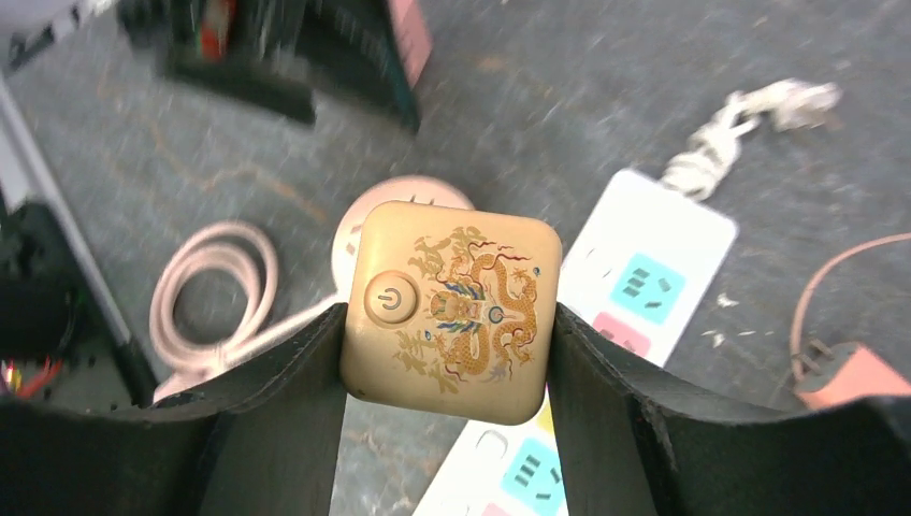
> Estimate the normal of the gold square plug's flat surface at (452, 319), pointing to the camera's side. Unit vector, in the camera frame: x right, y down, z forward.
(0.00, -0.04, -1.00)
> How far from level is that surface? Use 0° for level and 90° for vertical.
11°
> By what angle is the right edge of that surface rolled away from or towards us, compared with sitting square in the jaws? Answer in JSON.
{"direction": "none", "degrees": 0}
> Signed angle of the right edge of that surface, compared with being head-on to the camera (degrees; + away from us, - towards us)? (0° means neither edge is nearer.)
-1
